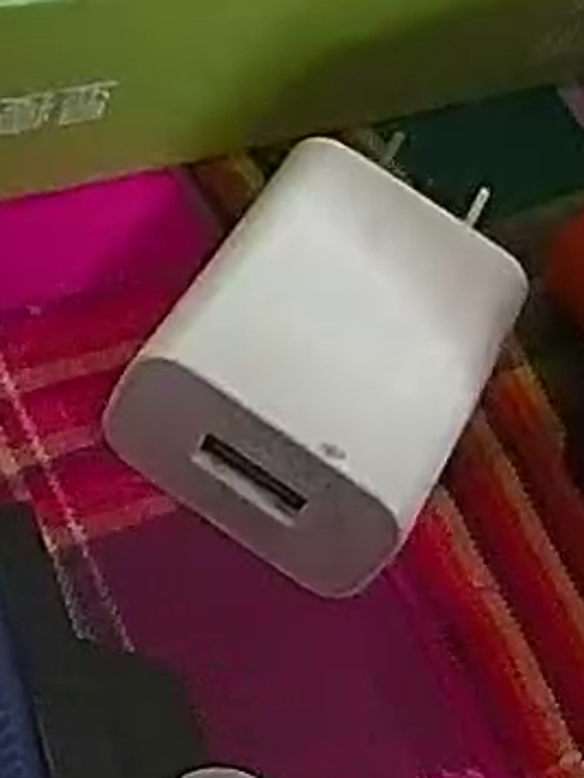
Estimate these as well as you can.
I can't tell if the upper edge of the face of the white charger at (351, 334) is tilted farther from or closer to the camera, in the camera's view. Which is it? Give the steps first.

Normal (right, down, forward): [0.36, -0.50, -0.79]
Result: Farther

